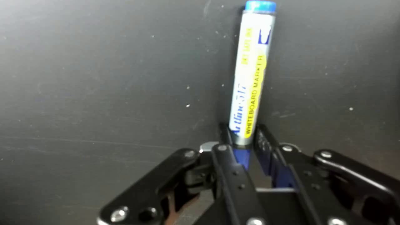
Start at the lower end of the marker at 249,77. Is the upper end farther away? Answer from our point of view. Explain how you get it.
Ends: upper 259,0; lower 240,145
Axis, lower to upper (right, down, forward): x=0.05, y=-0.92, z=-0.38
Result: no
